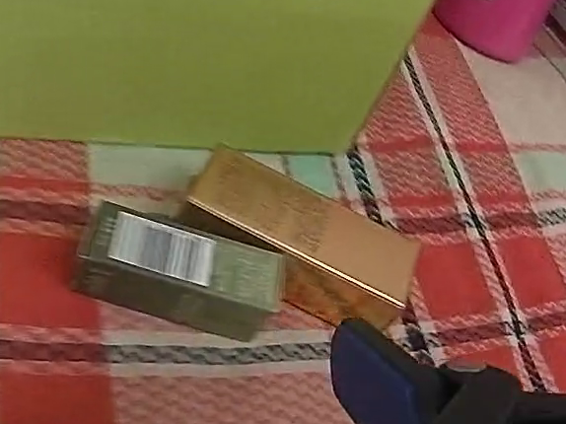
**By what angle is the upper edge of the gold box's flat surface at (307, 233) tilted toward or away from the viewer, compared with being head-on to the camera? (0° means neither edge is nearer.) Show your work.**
Normal (right, down, forward): [0.39, -0.58, -0.72]
Result: away from the viewer by 38°

